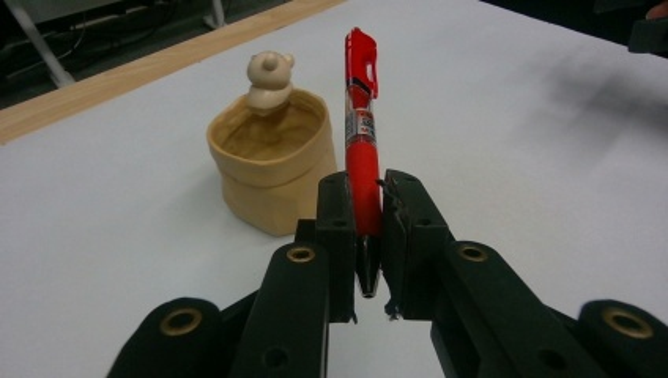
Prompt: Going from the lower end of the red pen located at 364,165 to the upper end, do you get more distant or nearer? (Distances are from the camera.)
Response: More distant

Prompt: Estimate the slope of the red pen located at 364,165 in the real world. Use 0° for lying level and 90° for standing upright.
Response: 10°

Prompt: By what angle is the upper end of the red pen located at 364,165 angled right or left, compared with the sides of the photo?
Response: 2° left

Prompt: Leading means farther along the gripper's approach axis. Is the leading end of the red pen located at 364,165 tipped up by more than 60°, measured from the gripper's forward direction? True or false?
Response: False

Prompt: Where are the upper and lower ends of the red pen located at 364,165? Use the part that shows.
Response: 359,28 and 370,296

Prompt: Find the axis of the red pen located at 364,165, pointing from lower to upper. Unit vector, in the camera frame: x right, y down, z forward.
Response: [0.01, -0.86, 0.50]

